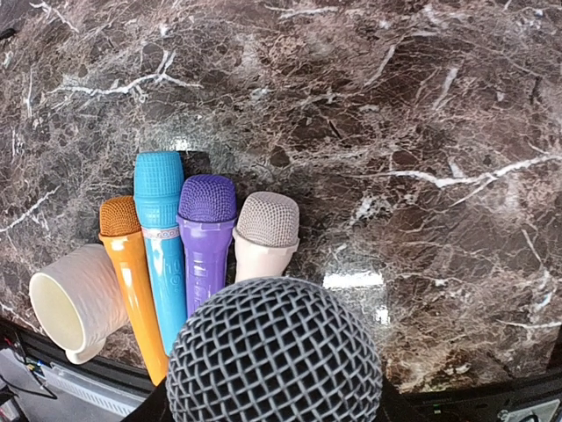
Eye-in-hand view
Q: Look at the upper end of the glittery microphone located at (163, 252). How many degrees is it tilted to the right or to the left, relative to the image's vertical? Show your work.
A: Ends: upper (155, 151); lower (178, 351)
Result: 6° left.
